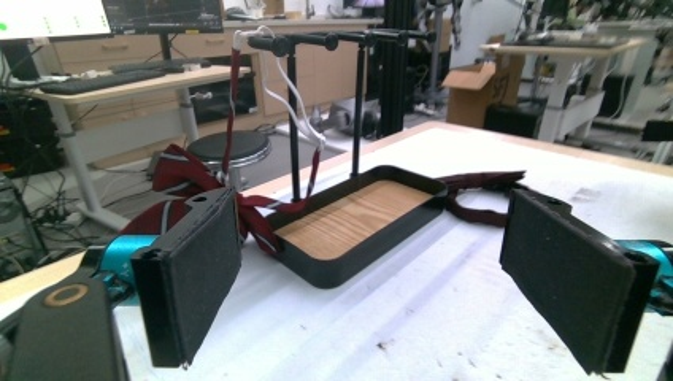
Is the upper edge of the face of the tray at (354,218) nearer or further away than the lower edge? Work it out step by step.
Normal (right, down, forward): x=-0.01, y=-0.89, z=-0.46
Result: Further away.
